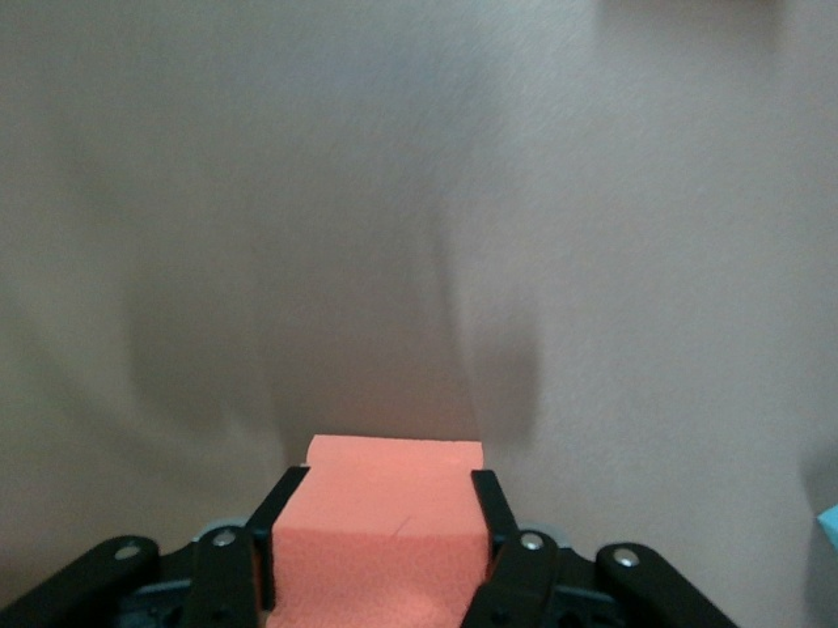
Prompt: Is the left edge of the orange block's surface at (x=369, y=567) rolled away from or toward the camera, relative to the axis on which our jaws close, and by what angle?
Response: 1 degree away

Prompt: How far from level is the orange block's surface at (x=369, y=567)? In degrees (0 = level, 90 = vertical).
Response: 9 degrees

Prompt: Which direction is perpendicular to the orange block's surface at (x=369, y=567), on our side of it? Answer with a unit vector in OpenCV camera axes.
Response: (-0.03, -0.06, -1.00)

